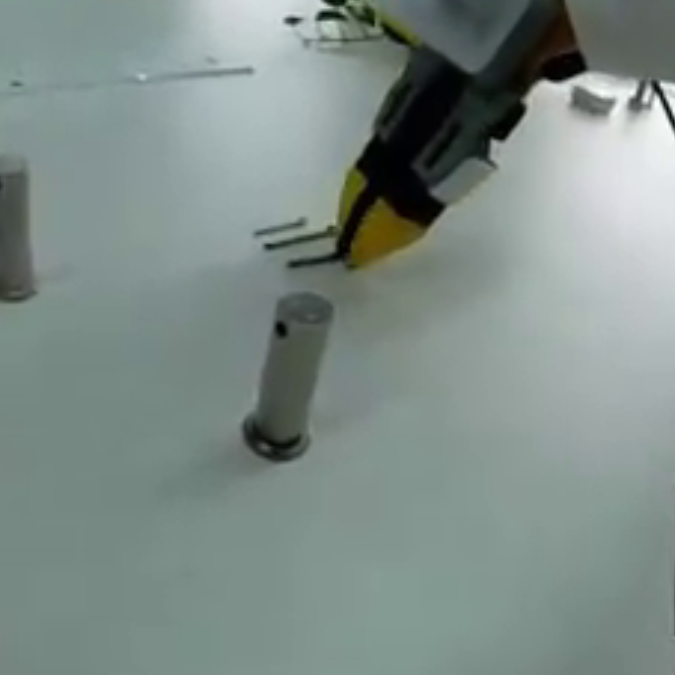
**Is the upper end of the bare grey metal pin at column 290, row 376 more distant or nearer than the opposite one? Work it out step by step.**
Ends: upper column 309, row 292; lower column 272, row 460
Axis, lower to upper (right, down, forward): x=0.20, y=-0.77, z=-0.61
Result: Nearer

